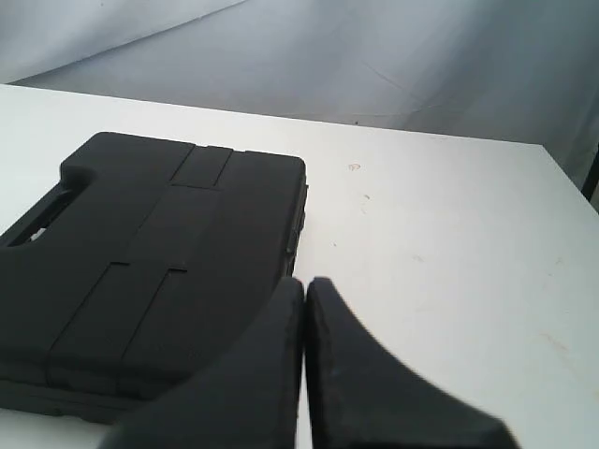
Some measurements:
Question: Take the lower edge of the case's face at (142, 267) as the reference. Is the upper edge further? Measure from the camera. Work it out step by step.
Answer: Normal (right, down, forward): [0.10, -0.81, -0.58]
Result: yep

